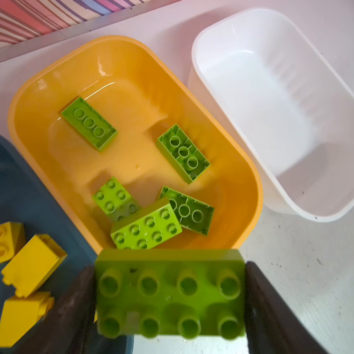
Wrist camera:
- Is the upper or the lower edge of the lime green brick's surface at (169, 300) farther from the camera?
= the lower edge
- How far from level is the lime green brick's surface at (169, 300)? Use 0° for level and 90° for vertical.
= 21 deg
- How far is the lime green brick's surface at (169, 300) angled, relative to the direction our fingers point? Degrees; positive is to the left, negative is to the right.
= 5
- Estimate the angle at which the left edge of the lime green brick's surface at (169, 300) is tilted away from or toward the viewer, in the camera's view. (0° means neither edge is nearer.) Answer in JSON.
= {"direction": "away", "degrees": 3}
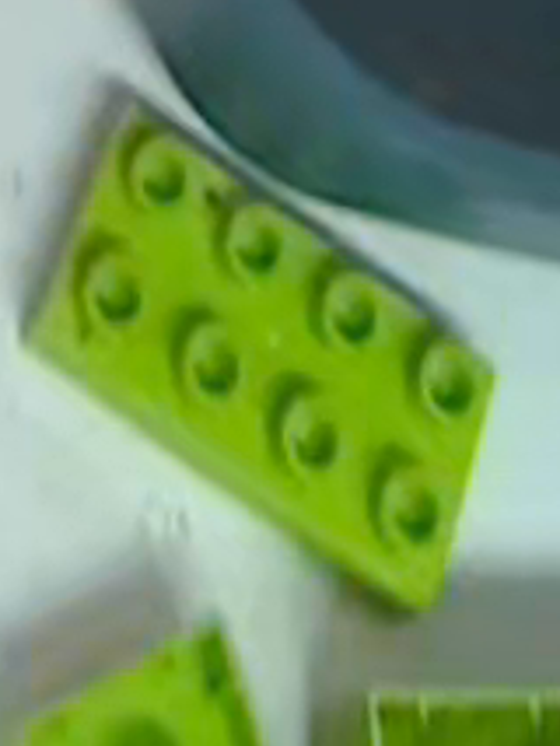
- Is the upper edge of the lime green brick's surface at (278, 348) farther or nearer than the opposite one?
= farther
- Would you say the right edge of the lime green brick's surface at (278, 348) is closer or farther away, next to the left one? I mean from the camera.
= farther away
